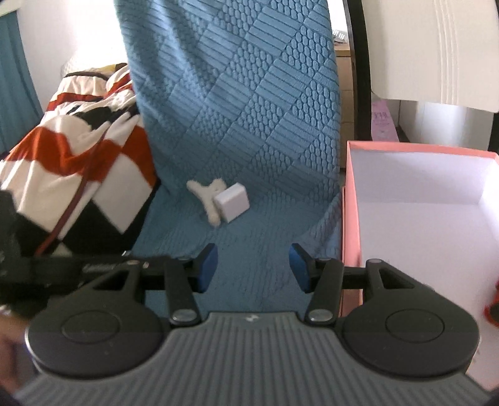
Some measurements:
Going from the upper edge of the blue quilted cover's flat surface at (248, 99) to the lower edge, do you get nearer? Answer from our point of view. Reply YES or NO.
NO
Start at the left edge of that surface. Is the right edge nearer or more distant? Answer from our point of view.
Nearer.
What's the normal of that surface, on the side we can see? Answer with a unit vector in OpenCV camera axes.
x=-0.26, y=0.58, z=-0.77
